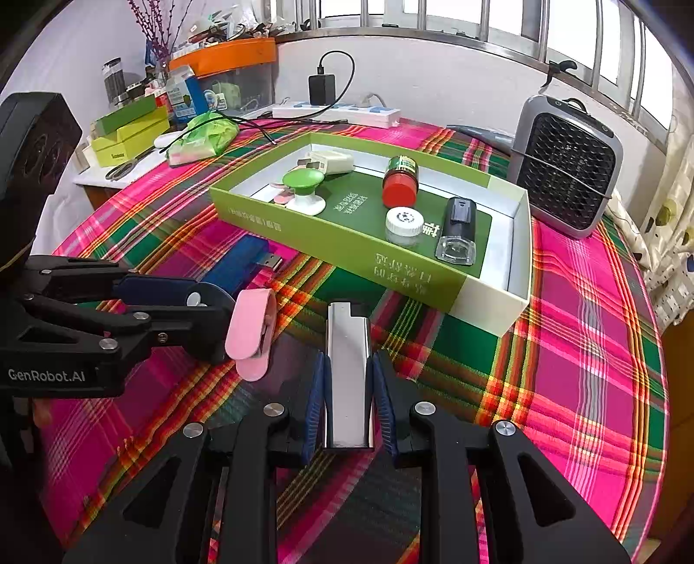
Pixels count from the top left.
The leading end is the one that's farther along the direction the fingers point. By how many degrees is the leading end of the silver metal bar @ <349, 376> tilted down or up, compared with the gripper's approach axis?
Up by 37 degrees.
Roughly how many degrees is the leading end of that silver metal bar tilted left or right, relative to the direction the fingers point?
Left by 1 degree.
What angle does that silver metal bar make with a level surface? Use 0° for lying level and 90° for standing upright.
1 degree.
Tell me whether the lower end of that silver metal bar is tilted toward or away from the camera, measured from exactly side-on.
Toward the camera.
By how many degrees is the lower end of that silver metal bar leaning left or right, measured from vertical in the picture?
Right by 1 degree.
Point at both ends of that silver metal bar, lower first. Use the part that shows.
<350, 449> and <347, 301>
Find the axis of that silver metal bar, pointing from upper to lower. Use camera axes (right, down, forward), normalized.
x=0.01, y=0.76, z=-0.65
